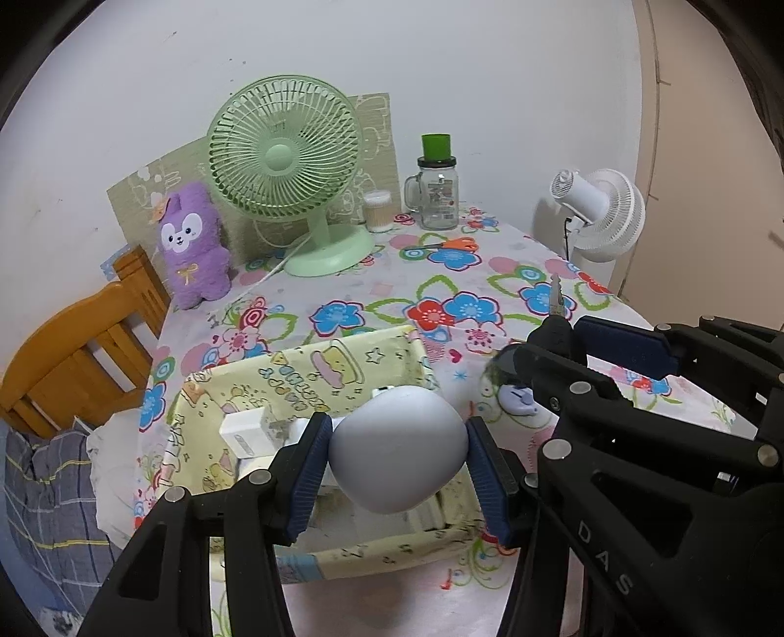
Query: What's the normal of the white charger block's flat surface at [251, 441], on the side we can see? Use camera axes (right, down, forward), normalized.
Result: [0.09, 0.42, -0.90]
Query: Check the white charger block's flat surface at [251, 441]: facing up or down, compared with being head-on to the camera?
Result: Down
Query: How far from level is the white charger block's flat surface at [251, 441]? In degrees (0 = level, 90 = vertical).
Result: 75°
